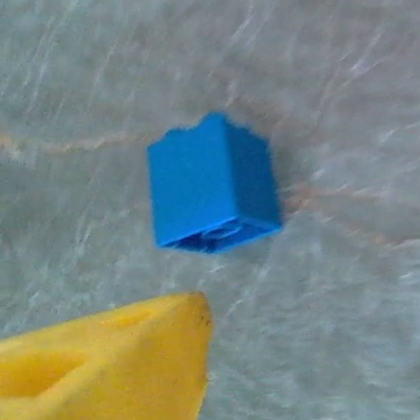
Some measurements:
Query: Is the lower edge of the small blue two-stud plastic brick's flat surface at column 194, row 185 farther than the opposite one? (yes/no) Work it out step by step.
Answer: Normal (right, down, forward): [-0.59, -0.17, -0.79]
Result: no
